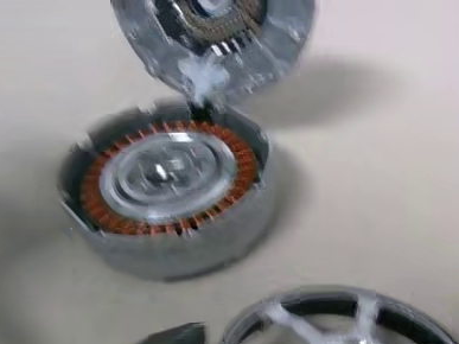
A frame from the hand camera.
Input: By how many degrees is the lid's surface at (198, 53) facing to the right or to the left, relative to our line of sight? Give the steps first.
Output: Normal (right, down, forward): (-0.22, 0.15, -0.96)
Result: 16 degrees left
